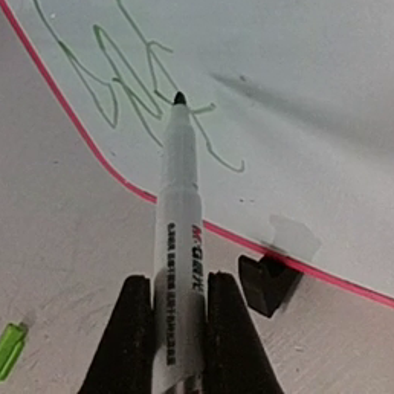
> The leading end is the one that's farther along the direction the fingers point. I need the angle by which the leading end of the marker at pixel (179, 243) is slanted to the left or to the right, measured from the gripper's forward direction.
0°.
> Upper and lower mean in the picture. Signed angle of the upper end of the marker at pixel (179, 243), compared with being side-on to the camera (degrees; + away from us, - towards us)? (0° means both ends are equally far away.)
42
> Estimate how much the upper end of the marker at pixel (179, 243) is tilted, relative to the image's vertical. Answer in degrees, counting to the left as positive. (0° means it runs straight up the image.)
0
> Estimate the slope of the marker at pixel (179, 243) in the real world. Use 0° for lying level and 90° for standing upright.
16°.
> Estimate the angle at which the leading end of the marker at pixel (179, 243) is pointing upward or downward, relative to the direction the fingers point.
Up by 2°.
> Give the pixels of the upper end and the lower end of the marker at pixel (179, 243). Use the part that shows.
(180, 93) and (178, 393)
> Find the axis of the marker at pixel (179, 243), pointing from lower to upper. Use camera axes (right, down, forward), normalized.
x=-0.02, y=-0.72, z=0.69
